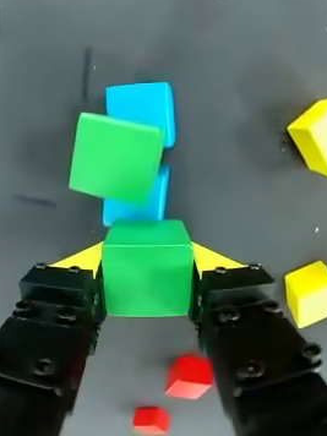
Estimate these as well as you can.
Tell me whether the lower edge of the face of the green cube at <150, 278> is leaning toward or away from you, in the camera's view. Away.
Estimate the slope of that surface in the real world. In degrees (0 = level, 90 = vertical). 11 degrees.
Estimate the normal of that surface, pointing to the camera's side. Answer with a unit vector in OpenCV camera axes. (0.03, 0.22, -0.97)
